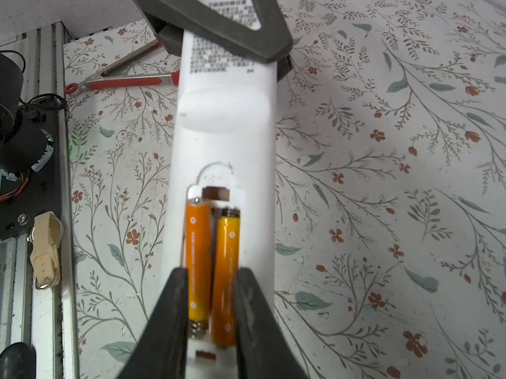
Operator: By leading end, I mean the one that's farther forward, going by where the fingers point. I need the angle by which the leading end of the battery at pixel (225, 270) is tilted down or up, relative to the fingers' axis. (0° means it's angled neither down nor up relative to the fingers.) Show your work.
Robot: Ends: upper (228, 208); lower (220, 346)
Axis, lower to upper (right, down, forward): [0.05, -0.99, 0.13]
Fingers: [-0.13, -0.63, 0.77]
Result: up by 44 degrees
